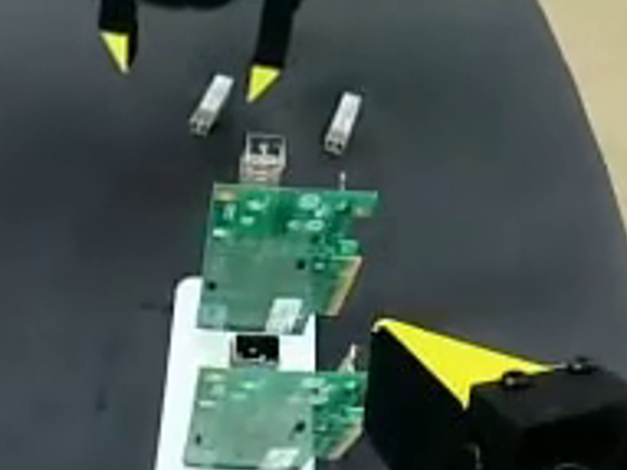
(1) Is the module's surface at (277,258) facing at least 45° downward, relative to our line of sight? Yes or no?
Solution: Yes.
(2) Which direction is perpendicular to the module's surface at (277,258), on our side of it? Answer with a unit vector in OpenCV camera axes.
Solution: [0.03, 0.83, -0.55]
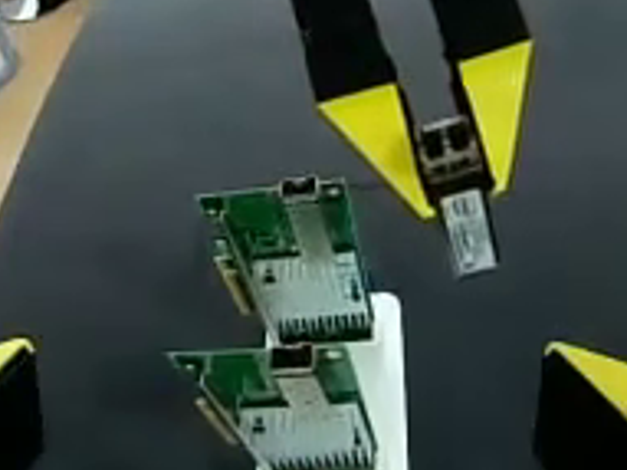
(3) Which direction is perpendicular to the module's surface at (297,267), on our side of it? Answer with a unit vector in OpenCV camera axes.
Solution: [0.01, 0.77, -0.64]
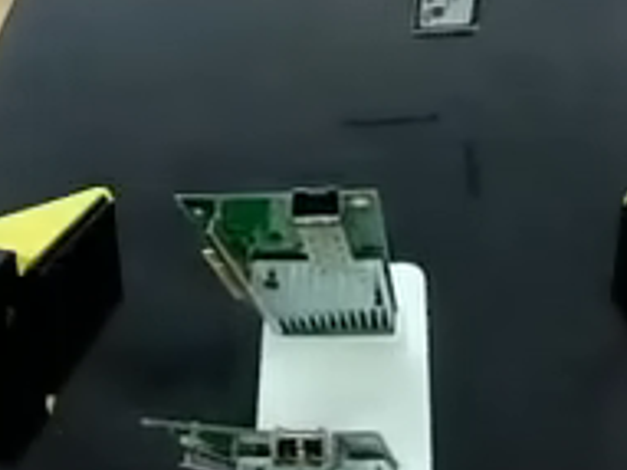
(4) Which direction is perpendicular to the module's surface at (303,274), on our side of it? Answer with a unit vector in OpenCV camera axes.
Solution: [0.04, 0.87, -0.48]
